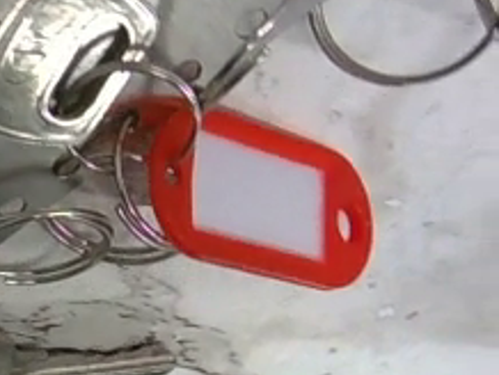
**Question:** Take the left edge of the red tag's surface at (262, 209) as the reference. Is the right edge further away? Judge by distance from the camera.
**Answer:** yep

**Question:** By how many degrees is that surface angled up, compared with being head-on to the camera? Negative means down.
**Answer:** -1

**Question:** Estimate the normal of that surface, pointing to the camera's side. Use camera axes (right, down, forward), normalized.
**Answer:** x=0.73, y=0.00, z=-0.68

